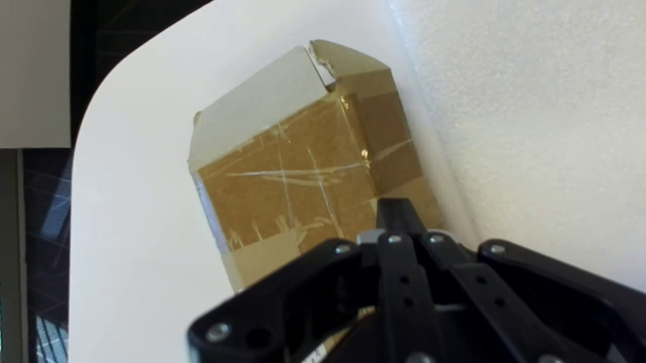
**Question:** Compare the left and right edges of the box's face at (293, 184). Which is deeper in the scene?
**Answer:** left

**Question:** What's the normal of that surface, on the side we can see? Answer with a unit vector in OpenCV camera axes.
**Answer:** x=-0.47, y=0.11, z=-0.87

